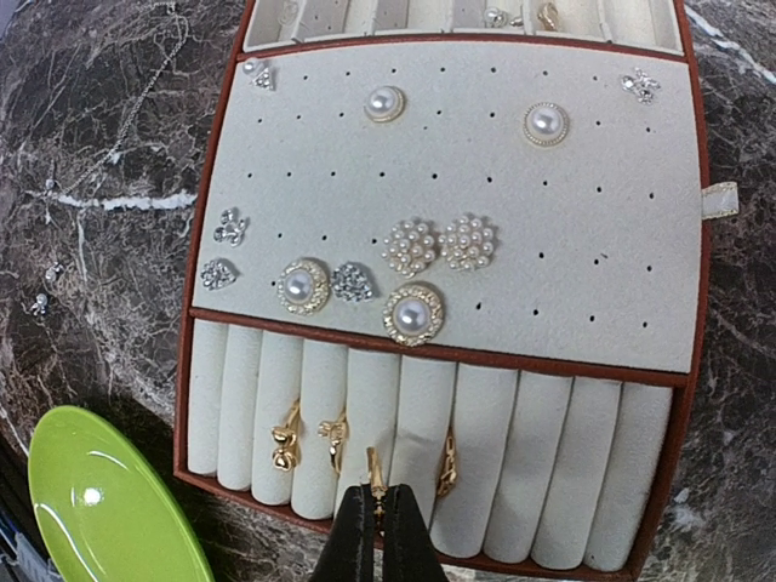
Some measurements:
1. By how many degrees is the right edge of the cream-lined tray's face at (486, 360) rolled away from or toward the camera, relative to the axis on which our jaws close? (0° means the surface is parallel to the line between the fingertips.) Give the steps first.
Normal (right, down, forward): [-0.26, -0.03, -0.96]
Line between the fingertips: [1.00, -0.01, 0.02]
Result: 16° toward.
